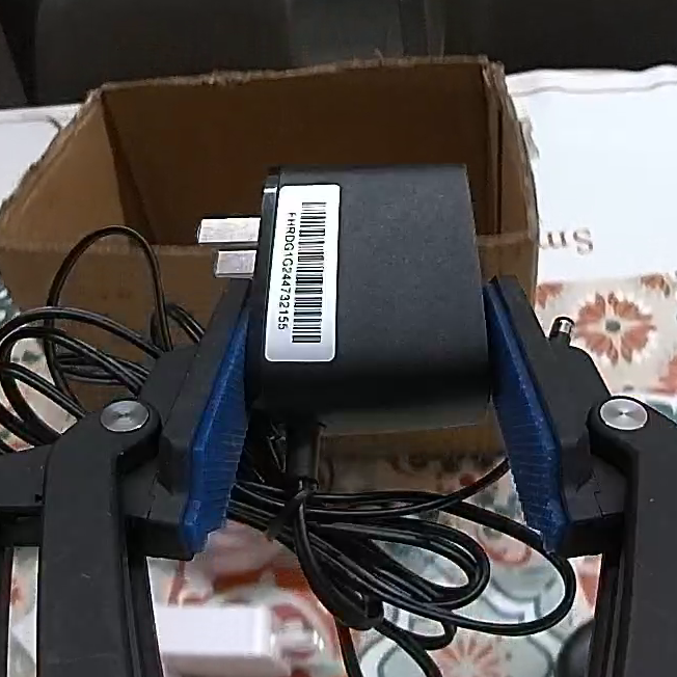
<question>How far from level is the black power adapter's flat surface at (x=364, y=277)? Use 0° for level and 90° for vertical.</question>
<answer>17°</answer>
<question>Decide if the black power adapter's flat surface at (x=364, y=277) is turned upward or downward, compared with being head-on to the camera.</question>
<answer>upward</answer>
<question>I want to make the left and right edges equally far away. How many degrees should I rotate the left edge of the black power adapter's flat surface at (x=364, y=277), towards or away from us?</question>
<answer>turn it towards us by 3°</answer>
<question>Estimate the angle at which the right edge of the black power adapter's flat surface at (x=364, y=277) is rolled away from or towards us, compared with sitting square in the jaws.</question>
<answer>towards us by 3°</answer>
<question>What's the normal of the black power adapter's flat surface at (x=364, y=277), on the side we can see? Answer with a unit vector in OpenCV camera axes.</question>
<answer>[-0.08, -0.41, -0.91]</answer>
